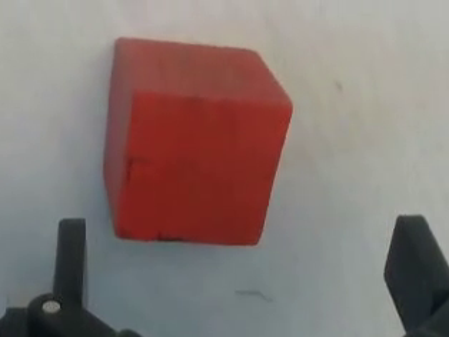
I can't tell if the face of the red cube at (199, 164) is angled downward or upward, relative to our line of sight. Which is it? downward
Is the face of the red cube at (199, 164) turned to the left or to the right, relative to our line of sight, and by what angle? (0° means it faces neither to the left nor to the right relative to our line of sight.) 12° to the right
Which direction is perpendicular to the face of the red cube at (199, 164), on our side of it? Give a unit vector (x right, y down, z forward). [0.21, 0.45, -0.87]
